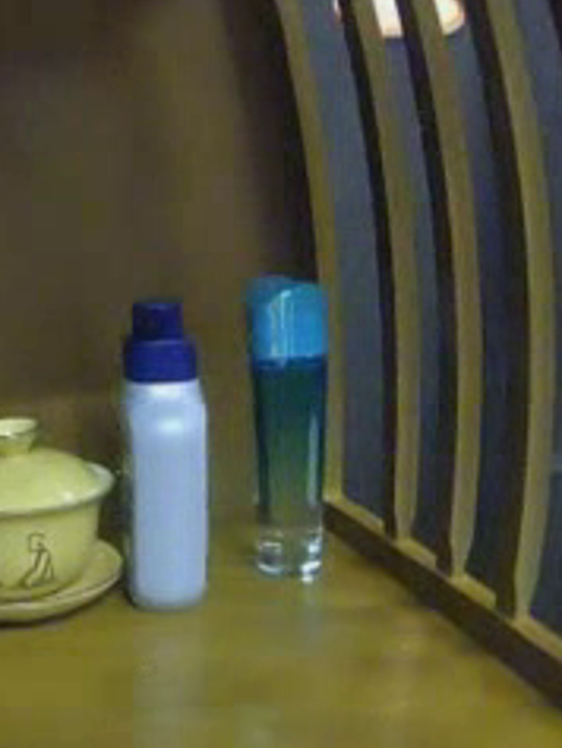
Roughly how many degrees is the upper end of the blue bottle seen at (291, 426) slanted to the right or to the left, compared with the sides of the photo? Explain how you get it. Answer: Ends: upper (286, 276); lower (285, 577)
Result: 0°
